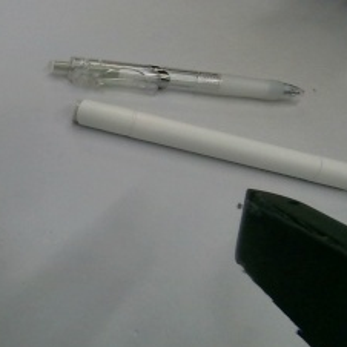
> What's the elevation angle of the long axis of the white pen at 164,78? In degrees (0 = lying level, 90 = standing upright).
1 degree
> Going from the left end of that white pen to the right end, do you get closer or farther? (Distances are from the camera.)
farther
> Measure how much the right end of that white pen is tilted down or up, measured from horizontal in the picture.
down by 5 degrees
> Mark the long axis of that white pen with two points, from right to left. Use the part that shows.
303,91 and 49,68
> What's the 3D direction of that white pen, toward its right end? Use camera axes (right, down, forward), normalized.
(0.92, 0.08, 0.39)
